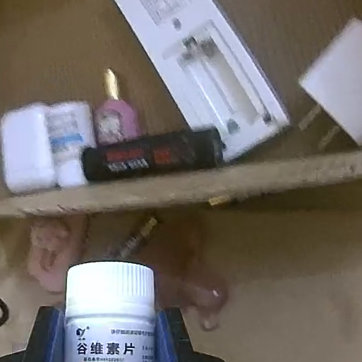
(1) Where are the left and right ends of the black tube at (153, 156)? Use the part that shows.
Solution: (81, 167) and (225, 145)
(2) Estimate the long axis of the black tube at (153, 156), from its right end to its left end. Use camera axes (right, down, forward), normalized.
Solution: (-0.87, 0.10, 0.47)
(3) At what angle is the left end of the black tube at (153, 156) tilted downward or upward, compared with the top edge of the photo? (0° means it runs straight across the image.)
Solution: Down by 9 degrees.
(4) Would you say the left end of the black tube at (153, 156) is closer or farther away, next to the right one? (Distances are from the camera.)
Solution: Farther away.
